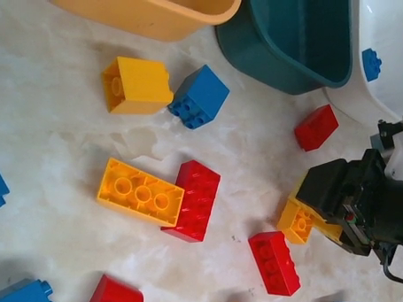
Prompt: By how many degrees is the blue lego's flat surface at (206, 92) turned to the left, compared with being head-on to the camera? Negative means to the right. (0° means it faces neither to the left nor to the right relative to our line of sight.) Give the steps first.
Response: Normal (right, down, forward): [0.57, -0.23, -0.79]
Result: -39

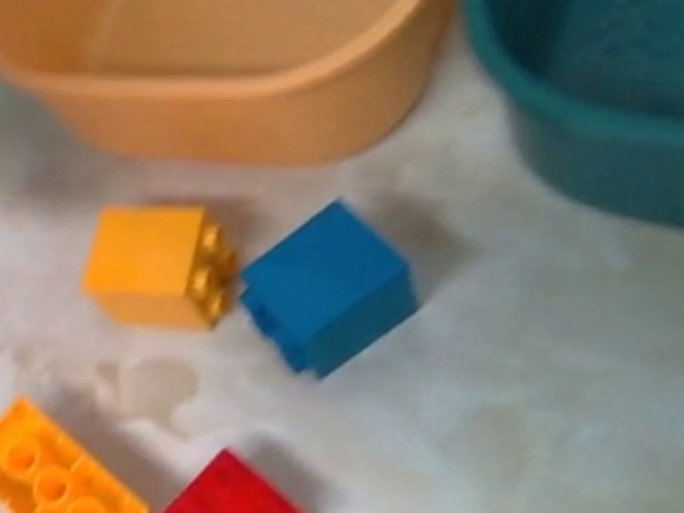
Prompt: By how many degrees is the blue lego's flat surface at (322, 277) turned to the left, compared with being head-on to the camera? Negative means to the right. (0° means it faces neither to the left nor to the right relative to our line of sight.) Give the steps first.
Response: Normal (right, down, forward): [-0.16, -0.45, -0.88]
Result: 12

